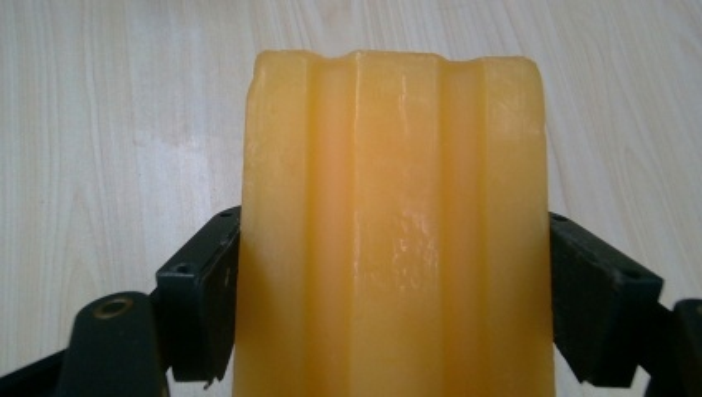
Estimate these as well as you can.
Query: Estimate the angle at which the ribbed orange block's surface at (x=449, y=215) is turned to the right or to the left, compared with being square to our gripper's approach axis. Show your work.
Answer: Normal (right, down, forward): (-0.01, -0.09, -1.00)
Fingers: (-0.01, -0.31, 0.95)
Result: Left by 1 degree
